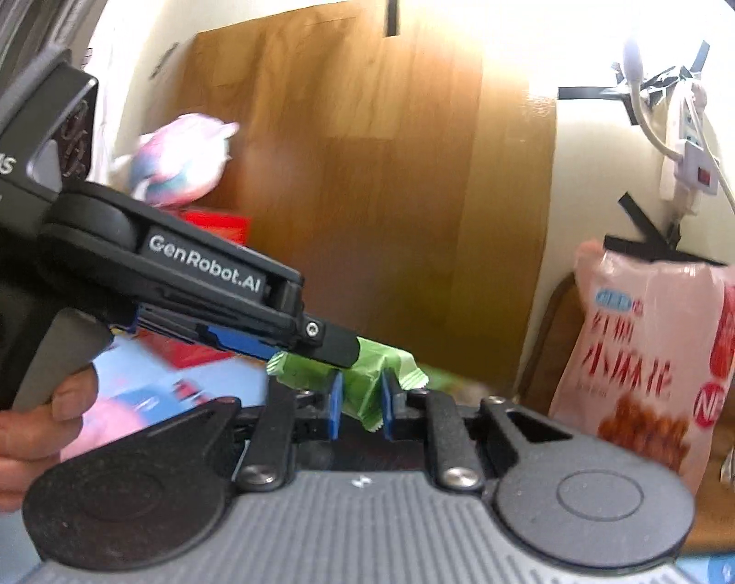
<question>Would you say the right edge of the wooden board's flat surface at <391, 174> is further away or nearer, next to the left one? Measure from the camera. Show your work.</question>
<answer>Normal (right, down, forward): (-0.42, 0.09, -0.90)
Result: nearer</answer>
